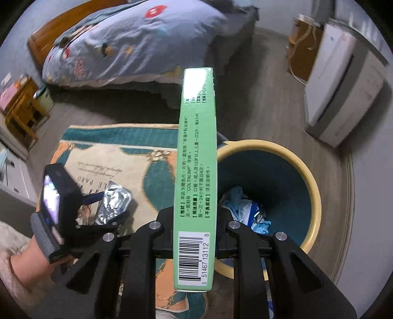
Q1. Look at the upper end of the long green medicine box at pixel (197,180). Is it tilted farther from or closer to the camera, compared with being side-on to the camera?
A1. farther

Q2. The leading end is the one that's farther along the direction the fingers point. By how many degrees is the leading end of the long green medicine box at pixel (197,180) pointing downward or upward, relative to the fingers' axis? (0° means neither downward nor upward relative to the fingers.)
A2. up by 59°

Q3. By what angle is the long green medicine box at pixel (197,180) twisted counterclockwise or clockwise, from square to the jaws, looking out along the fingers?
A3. CW by 1°

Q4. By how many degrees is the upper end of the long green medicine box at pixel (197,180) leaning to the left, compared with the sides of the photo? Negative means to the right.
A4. -1

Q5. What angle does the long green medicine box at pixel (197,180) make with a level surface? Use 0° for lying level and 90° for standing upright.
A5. 12°

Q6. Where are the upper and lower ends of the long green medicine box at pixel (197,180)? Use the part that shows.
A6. (198,67) and (194,291)

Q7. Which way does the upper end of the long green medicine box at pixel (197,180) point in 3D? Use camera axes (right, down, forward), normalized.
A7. [0.02, -0.96, 0.29]

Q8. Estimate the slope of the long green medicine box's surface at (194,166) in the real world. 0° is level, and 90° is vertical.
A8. 12°

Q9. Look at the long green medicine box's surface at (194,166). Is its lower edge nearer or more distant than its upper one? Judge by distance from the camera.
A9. nearer

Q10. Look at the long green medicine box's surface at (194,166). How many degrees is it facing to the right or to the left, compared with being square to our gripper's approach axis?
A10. left by 6°

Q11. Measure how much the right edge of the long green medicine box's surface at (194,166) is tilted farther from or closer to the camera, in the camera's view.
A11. closer by 5°

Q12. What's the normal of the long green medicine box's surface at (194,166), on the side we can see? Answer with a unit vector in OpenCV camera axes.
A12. [-0.08, -0.28, -0.96]

